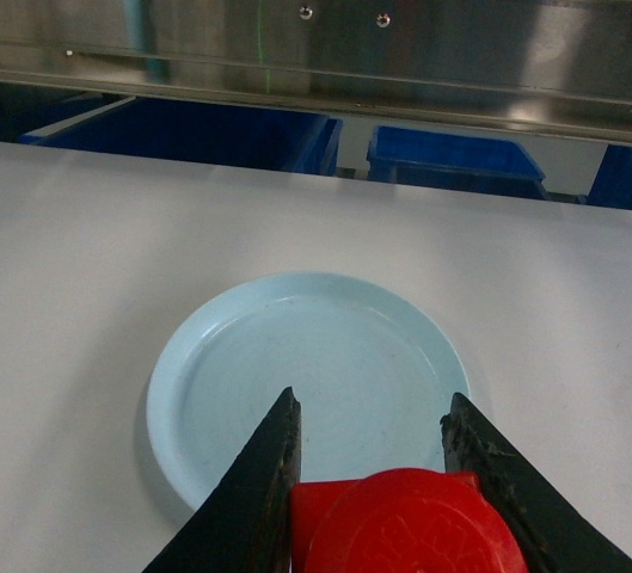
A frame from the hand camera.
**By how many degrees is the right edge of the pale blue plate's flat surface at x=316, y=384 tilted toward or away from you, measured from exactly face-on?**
3° away

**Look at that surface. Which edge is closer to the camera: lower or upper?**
lower

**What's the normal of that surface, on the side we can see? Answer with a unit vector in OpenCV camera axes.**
x=0.04, y=-0.70, z=-0.71

